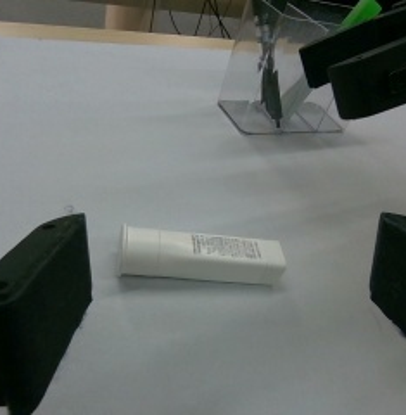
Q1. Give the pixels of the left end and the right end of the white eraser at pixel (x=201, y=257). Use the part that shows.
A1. (x=119, y=252) and (x=284, y=261)

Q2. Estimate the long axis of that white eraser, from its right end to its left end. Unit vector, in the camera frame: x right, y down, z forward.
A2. [-0.95, -0.09, -0.30]

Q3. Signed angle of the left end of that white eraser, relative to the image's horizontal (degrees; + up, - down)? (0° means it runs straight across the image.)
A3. 3

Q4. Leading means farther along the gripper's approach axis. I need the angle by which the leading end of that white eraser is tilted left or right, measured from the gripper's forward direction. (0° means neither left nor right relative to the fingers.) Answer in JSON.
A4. {"direction": "right", "degrees": 75}

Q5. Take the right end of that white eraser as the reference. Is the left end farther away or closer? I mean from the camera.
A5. closer

